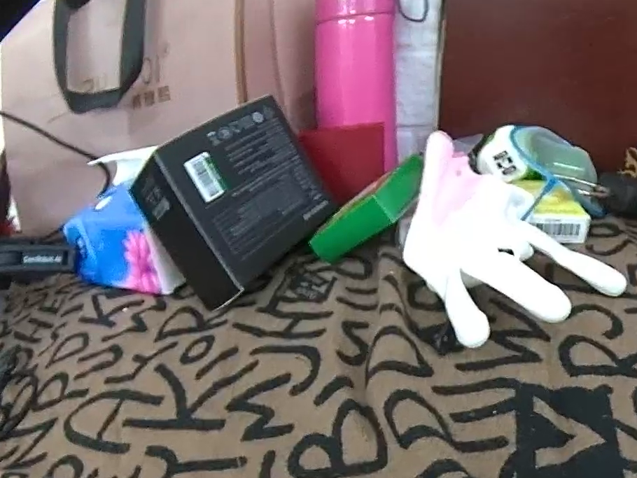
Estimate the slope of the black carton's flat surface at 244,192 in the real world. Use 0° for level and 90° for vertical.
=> 59°.
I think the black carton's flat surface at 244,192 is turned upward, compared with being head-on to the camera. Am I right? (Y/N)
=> Y
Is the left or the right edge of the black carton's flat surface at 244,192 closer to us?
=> The left edge.
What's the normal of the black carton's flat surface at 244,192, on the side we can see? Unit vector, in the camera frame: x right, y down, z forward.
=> [0.60, -0.34, -0.73]
